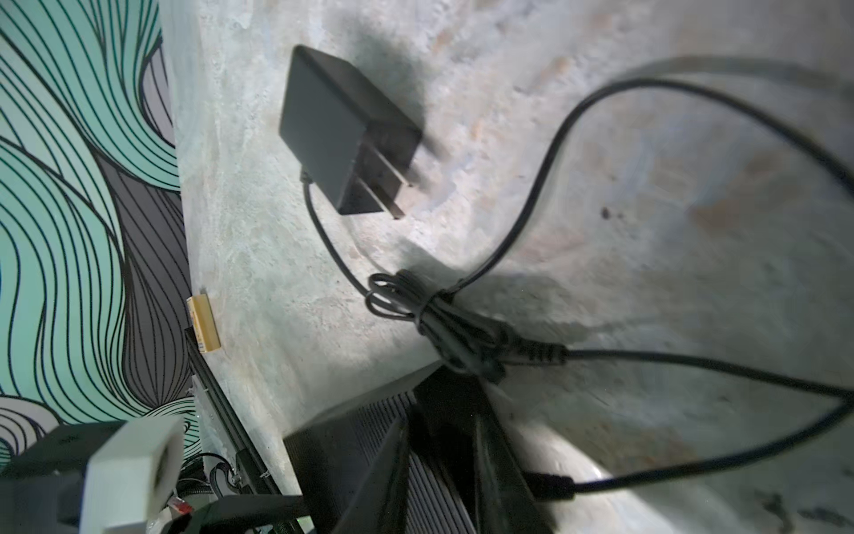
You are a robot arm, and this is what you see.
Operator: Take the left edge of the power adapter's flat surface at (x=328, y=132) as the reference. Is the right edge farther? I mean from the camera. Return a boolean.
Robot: false
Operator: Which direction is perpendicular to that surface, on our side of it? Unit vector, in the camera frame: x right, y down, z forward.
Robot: x=-0.64, y=0.18, z=-0.75
